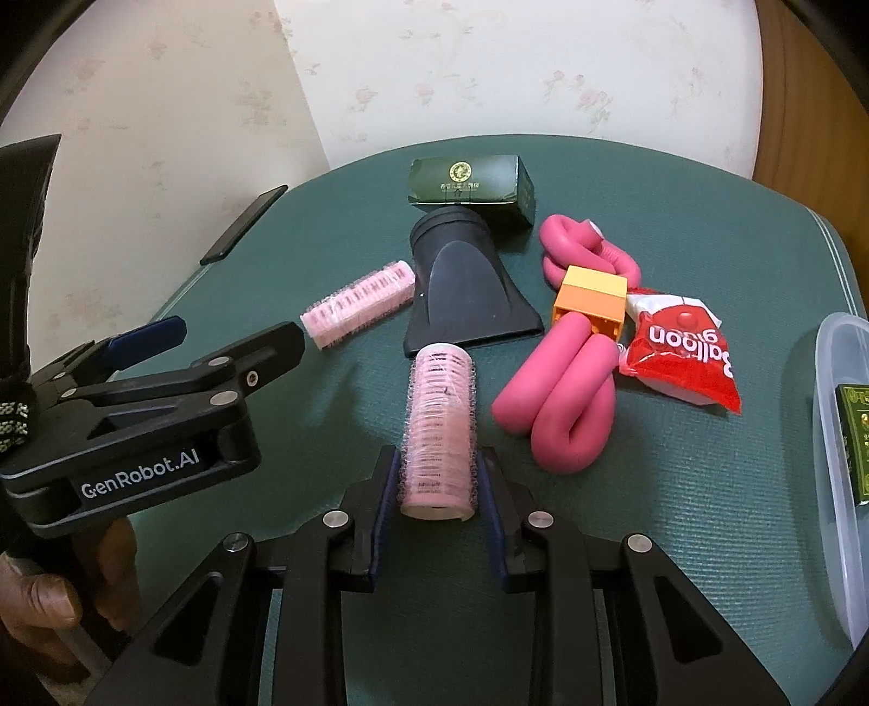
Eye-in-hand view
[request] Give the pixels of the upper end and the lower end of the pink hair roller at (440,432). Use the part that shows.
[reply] (440,343) and (440,520)
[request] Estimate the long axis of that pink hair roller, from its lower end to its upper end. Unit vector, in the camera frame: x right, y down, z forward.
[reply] (0.01, -0.78, 0.63)
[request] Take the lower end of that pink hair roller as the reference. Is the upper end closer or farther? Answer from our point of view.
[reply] Farther
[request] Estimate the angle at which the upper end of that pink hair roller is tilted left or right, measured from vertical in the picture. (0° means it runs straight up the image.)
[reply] 0°
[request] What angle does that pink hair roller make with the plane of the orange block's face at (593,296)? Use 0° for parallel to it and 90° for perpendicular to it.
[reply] 3°
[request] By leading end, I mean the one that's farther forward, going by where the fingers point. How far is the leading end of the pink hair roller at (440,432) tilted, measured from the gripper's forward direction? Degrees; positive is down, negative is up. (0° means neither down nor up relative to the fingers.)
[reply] -39
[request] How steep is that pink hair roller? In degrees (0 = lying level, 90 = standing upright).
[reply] 0°
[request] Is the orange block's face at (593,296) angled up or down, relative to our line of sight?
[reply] Up
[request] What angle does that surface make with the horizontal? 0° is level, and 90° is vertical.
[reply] 4°
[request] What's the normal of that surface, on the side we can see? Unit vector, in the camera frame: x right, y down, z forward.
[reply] (-0.17, -0.66, -0.73)
